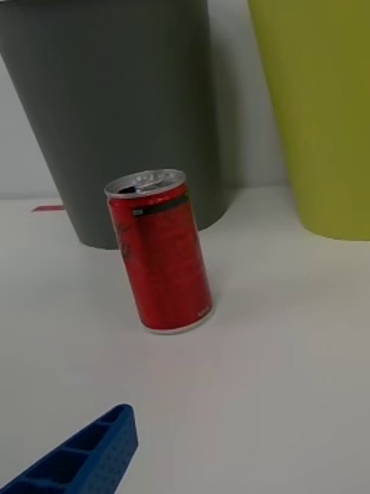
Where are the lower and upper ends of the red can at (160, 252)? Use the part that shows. (177, 331) and (143, 172)
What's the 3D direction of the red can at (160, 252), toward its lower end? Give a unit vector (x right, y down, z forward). x=0.17, y=0.91, z=0.38
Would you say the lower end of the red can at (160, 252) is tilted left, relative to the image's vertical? no
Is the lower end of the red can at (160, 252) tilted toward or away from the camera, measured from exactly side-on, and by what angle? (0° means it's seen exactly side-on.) away from the camera by 23 deg
